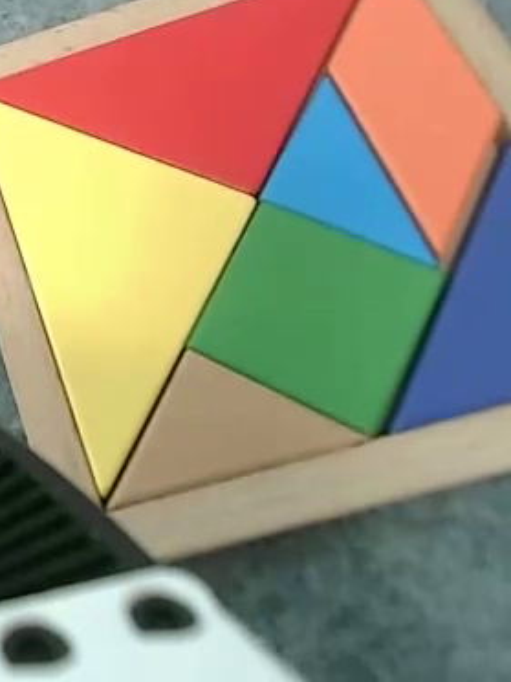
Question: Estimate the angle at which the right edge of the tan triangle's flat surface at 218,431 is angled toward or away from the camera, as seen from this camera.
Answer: 6 degrees away

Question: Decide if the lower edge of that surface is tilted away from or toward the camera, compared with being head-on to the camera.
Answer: toward

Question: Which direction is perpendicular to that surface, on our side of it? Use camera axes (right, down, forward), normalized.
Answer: [0.14, -0.29, -0.95]

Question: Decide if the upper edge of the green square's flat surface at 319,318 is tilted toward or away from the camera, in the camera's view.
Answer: away

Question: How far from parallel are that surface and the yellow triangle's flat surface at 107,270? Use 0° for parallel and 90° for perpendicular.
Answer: 1 degree

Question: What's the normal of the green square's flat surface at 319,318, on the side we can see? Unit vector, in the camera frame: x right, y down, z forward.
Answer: [0.14, -0.31, -0.94]

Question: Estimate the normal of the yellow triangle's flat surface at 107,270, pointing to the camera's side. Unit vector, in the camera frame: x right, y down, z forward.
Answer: [0.12, -0.30, -0.95]

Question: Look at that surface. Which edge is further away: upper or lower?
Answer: upper

